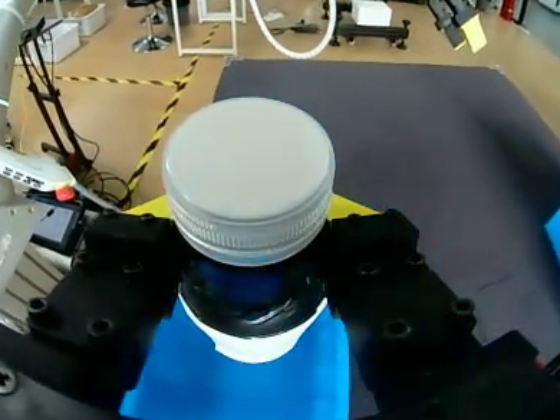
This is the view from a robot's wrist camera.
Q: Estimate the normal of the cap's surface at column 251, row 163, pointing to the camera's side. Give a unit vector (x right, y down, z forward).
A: [0.06, -0.40, -0.92]
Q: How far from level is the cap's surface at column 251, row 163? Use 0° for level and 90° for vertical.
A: 10 degrees
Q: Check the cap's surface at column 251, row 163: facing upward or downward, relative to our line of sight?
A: upward
